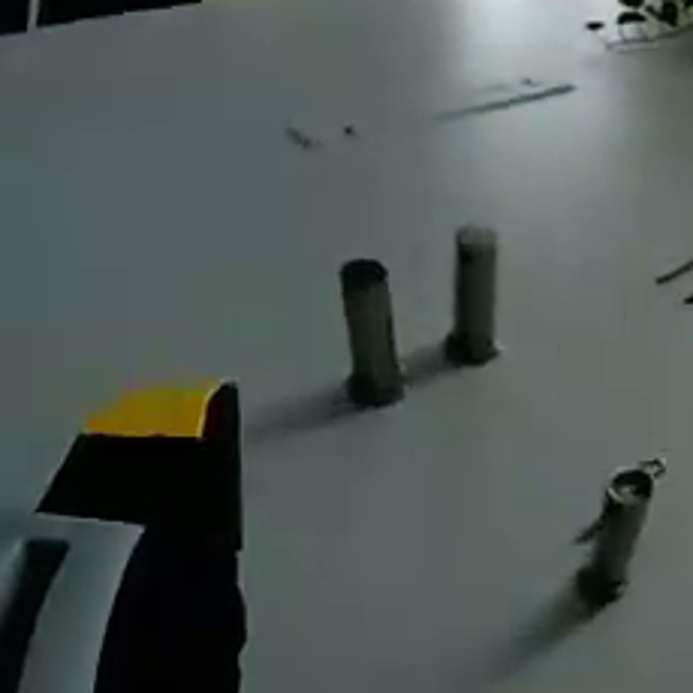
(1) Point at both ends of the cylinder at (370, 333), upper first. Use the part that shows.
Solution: (362, 260) and (380, 405)
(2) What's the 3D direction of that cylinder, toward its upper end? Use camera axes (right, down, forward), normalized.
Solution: [-0.10, -0.76, -0.64]
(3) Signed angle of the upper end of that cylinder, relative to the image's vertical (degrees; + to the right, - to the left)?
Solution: -7
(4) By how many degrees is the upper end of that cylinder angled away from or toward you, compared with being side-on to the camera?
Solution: Toward me by 39°.
